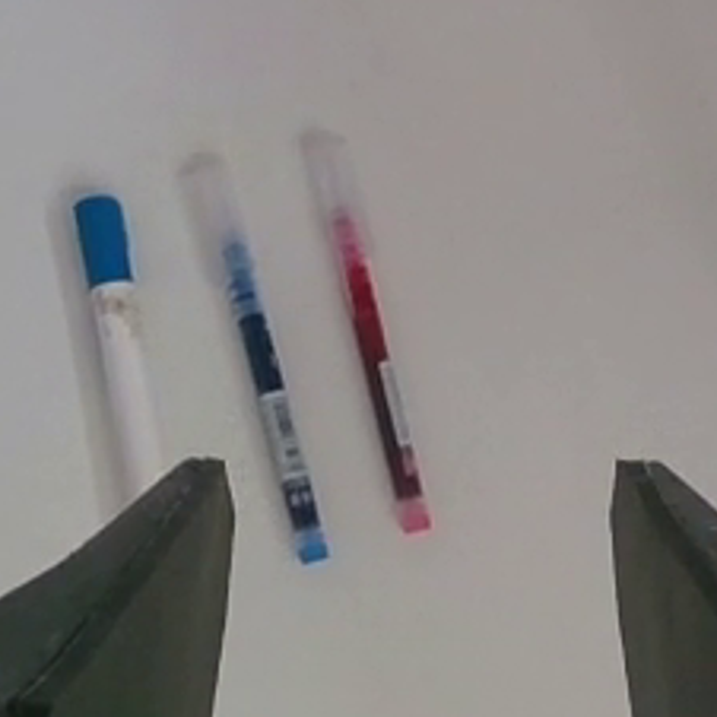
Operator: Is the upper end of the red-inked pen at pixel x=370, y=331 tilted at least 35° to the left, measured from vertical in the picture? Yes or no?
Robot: no
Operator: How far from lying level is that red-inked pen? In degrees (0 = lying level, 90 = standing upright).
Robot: 2°
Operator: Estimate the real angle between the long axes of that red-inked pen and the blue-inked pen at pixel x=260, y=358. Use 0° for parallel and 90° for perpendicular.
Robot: 4°
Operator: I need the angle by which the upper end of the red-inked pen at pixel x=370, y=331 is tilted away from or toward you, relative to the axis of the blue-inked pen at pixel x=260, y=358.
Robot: 0°
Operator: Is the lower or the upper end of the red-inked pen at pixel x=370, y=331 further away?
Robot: upper
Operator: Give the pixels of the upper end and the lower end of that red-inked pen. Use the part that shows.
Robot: x=322, y=129 and x=418, y=532
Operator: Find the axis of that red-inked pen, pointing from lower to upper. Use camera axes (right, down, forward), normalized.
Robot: x=-0.22, y=-0.94, z=0.26
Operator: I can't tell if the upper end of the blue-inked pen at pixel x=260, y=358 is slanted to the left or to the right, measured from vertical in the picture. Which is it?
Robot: left
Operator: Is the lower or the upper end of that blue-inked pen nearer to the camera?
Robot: lower
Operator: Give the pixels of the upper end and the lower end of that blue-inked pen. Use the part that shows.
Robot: x=203, y=154 and x=318, y=561
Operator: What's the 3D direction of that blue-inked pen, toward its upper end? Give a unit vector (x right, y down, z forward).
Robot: x=-0.28, y=-0.92, z=0.26
